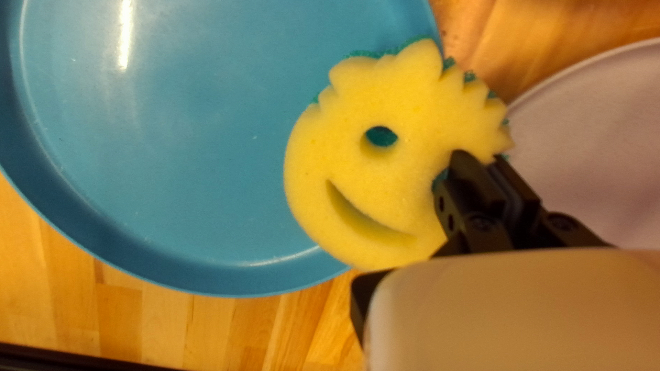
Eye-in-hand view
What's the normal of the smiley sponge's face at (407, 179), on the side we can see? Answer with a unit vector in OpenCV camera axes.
(-0.10, 0.39, -0.91)
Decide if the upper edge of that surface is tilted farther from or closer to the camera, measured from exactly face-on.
closer
